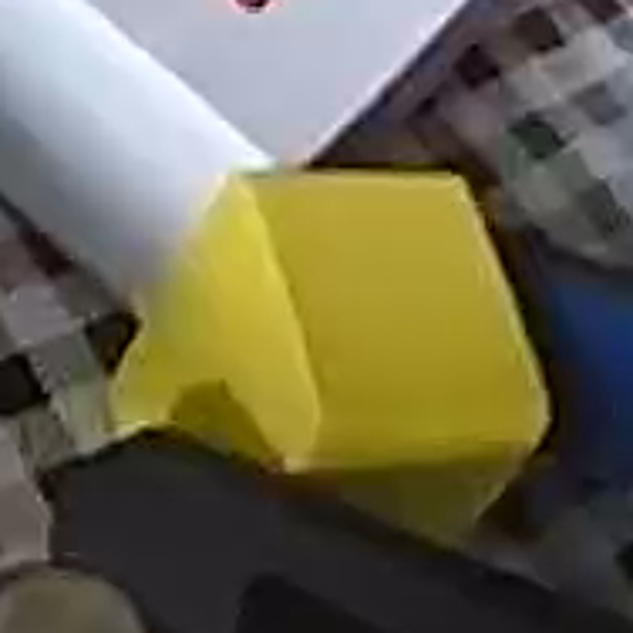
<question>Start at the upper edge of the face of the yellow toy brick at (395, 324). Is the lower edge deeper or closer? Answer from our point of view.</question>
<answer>closer</answer>
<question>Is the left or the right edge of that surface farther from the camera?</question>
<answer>right</answer>
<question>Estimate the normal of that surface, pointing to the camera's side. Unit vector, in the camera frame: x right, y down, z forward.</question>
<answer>(0.47, -0.58, -0.66)</answer>
